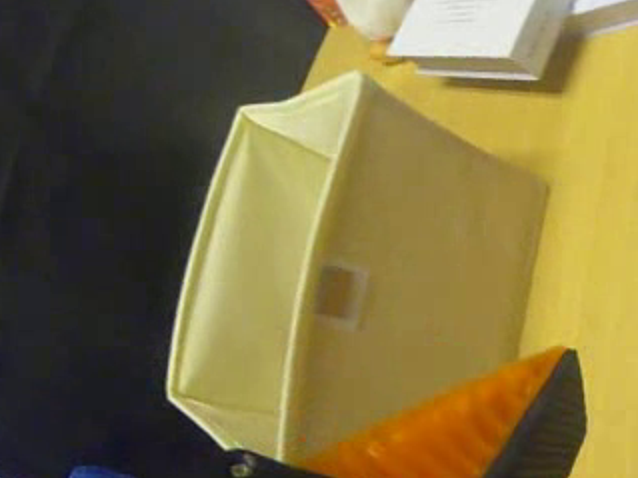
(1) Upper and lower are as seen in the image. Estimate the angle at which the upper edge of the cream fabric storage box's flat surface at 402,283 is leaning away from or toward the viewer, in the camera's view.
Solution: Toward by 6°.
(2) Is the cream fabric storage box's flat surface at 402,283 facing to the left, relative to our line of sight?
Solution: Nope.
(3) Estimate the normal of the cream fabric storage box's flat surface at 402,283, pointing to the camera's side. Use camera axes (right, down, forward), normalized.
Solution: x=0.51, y=0.05, z=-0.86
